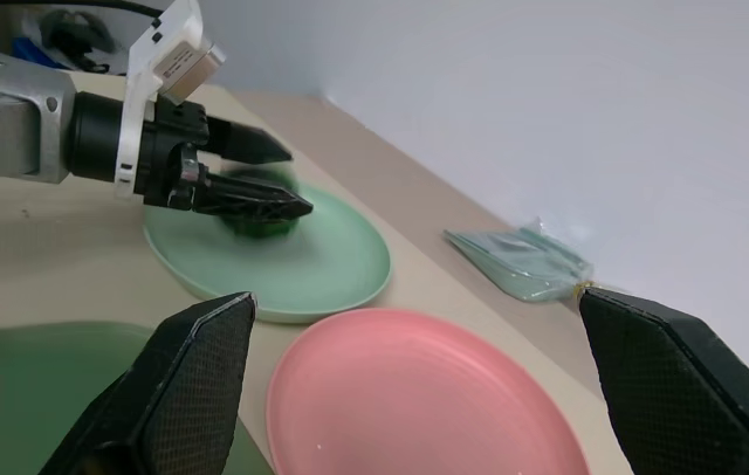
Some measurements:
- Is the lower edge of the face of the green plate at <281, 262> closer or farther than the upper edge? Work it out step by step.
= Normal (right, down, forward): x=0.34, y=-0.83, z=-0.45
Result: closer
